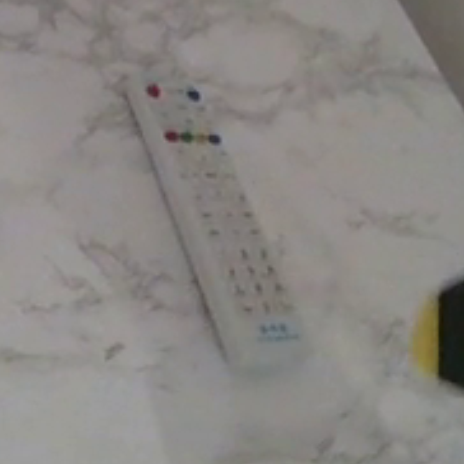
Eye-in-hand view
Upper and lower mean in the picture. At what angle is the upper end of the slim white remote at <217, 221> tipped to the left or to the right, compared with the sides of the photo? left by 22°
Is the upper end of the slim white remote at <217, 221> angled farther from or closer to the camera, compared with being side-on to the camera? farther
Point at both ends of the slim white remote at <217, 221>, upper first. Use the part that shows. <156, 75> and <278, 372>
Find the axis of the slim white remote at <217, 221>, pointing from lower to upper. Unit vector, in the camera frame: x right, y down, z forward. x=-0.35, y=-0.86, z=0.38
